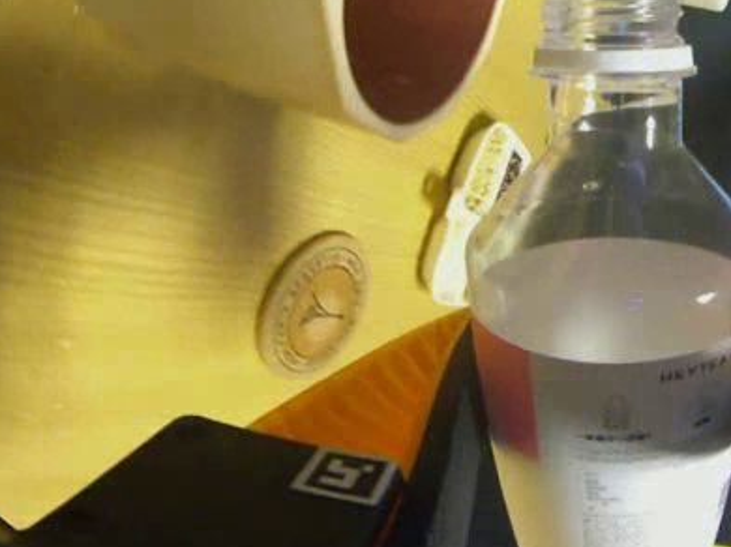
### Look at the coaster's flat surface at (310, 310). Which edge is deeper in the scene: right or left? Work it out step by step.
Normal (right, down, forward): [0.81, 0.27, -0.52]
Result: the right edge

